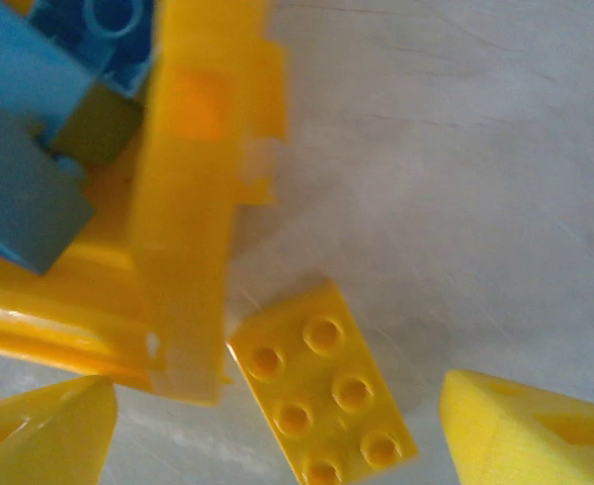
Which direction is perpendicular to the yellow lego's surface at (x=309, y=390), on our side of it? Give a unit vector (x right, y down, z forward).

[0.02, 0.02, -1.00]

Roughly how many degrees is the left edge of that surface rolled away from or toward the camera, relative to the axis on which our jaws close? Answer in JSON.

{"direction": "away", "degrees": 2}

